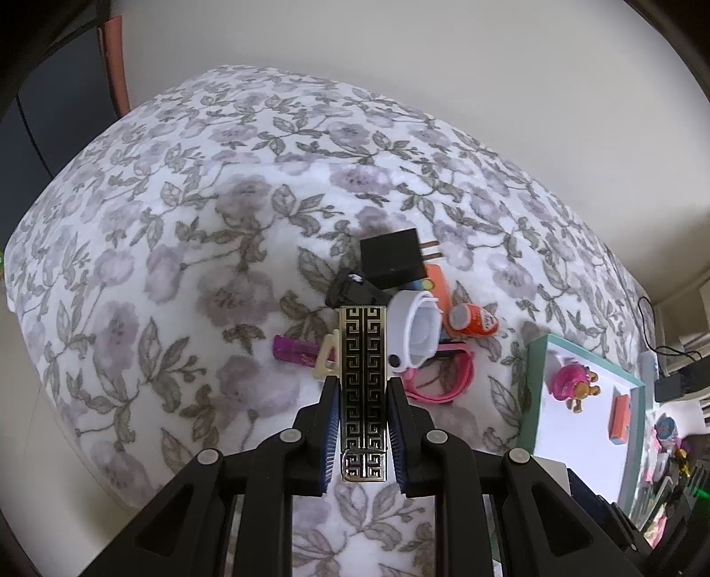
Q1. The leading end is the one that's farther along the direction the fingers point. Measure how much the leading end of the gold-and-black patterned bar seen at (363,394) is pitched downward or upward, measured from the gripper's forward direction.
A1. 65 degrees upward

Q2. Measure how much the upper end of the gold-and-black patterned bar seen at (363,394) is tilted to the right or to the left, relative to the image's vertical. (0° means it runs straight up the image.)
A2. 0 degrees

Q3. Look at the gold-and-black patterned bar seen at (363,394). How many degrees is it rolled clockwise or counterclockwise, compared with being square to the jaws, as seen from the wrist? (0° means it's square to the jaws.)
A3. 0 degrees

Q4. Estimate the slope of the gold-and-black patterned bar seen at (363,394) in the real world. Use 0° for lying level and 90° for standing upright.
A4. 12 degrees

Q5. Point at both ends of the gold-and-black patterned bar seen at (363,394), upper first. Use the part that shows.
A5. (362,306) and (363,481)

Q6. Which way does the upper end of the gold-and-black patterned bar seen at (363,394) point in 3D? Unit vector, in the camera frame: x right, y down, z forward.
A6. [0.00, -0.97, 0.25]

